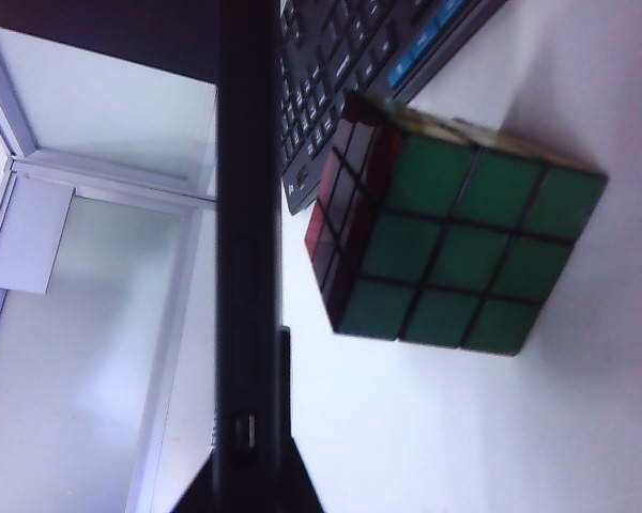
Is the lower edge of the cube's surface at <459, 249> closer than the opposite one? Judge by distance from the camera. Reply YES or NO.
NO
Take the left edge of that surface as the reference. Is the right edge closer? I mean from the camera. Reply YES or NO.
NO
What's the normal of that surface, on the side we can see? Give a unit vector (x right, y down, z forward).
x=0.16, y=0.44, z=-0.88
